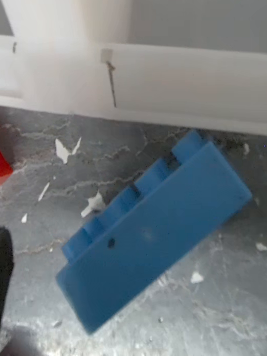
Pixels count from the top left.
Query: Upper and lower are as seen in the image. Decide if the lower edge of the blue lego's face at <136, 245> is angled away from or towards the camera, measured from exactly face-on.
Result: away
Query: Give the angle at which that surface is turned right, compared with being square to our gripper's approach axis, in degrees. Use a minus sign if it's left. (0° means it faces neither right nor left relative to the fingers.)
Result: -11
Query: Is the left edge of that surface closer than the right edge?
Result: no
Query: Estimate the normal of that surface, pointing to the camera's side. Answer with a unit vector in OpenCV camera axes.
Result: x=-0.19, y=0.25, z=-0.95
